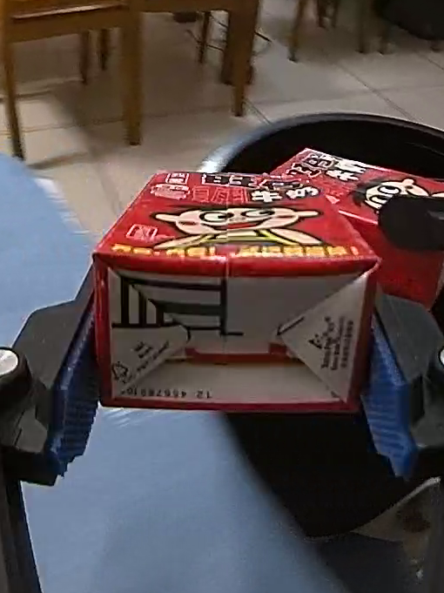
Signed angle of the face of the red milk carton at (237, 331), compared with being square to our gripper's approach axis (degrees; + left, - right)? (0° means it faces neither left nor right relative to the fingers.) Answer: 2
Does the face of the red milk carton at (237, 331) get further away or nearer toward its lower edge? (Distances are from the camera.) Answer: further away
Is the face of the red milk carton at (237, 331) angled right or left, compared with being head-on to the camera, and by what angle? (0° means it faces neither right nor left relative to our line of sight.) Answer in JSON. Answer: {"direction": "none", "degrees": 0}
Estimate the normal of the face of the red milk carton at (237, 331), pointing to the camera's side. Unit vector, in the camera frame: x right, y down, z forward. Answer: x=-0.03, y=0.39, z=-0.92
